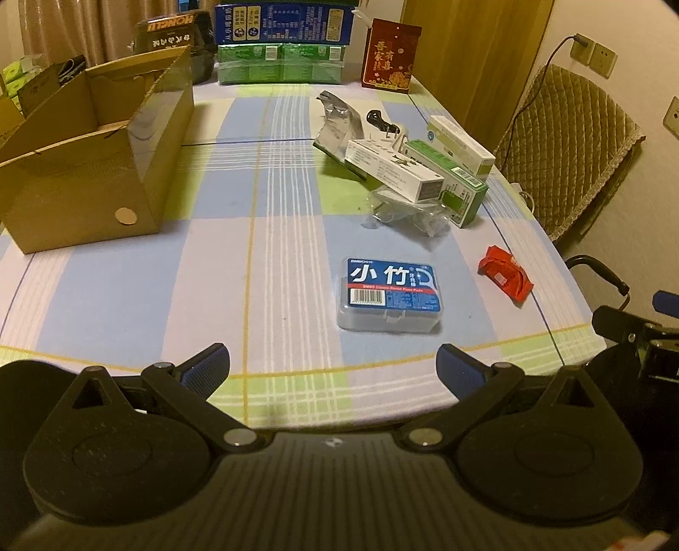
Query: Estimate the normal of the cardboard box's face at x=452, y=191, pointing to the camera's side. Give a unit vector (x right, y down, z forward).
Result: [-0.69, 0.44, -0.57]
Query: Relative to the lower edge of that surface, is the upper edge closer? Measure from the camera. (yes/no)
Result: yes
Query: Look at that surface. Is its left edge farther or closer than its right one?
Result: farther
